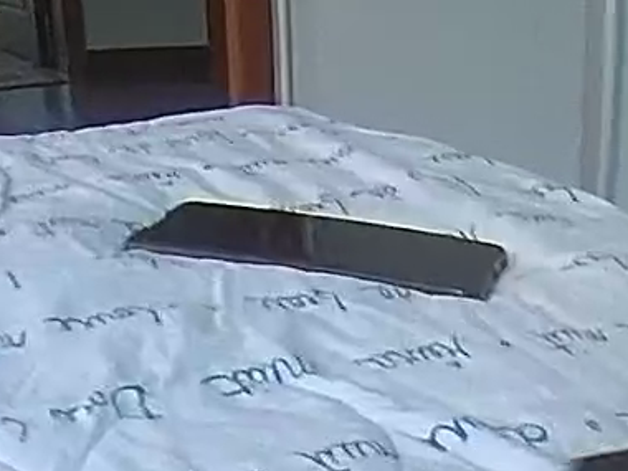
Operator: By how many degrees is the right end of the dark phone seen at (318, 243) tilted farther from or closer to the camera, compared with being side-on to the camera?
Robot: 16 deg closer
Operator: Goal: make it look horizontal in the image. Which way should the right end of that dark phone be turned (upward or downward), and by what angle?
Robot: turn it 8 deg up
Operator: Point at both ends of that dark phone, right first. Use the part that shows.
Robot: (505, 275) and (130, 221)
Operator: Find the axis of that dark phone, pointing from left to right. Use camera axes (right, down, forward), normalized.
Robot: [0.96, 0.10, -0.27]
